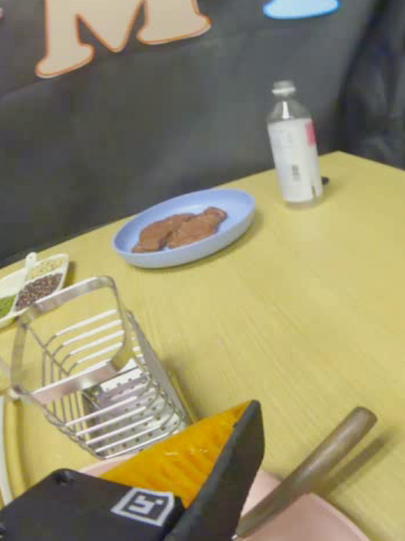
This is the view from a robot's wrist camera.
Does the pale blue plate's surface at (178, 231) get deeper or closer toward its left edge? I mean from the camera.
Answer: deeper
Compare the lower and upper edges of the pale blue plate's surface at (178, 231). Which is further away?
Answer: upper
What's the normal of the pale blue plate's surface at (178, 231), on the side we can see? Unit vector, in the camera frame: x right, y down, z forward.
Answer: (-0.33, -0.80, -0.50)
